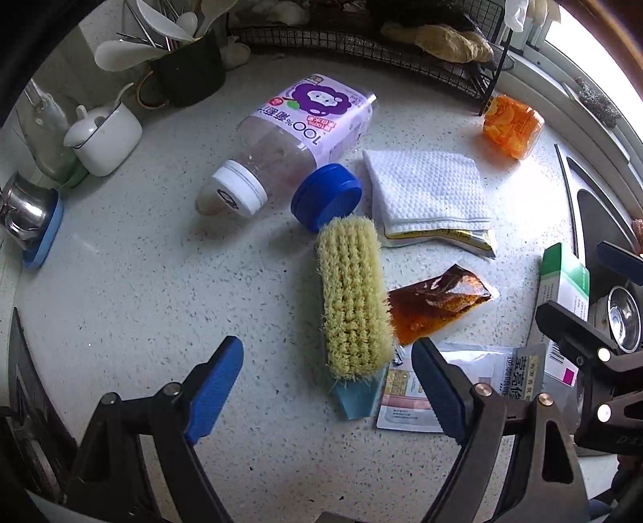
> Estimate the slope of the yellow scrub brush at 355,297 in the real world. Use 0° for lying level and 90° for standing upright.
0°
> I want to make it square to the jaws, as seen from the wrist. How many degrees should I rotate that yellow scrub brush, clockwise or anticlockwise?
turn it clockwise by 6°
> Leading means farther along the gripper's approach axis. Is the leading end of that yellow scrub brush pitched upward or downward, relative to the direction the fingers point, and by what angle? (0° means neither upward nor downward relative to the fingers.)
up by 57°
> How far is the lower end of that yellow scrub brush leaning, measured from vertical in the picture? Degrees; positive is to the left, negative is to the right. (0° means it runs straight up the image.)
-7
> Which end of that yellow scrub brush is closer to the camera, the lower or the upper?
lower
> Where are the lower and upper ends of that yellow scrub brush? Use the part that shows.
364,380 and 343,215
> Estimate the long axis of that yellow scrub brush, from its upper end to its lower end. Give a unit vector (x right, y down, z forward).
x=0.09, y=0.94, z=-0.34
